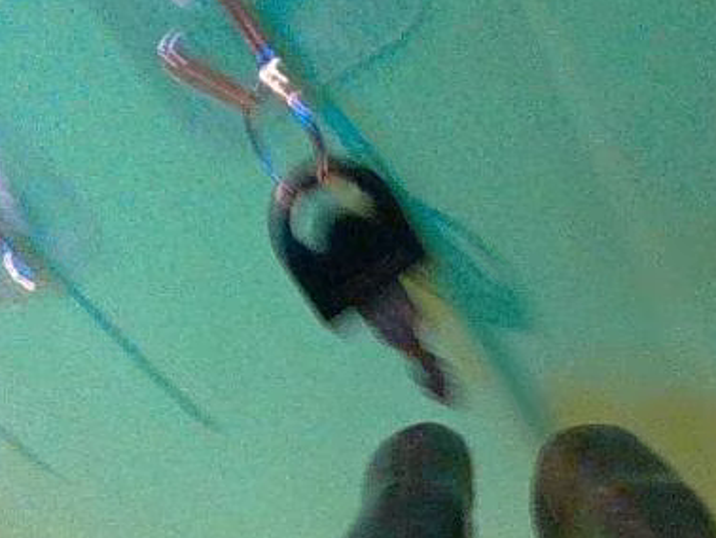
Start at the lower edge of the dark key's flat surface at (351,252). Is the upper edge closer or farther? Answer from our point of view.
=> Closer.
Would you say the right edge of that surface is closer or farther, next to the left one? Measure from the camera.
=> Closer.
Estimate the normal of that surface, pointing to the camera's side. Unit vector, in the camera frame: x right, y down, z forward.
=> x=-0.36, y=0.31, z=-0.88
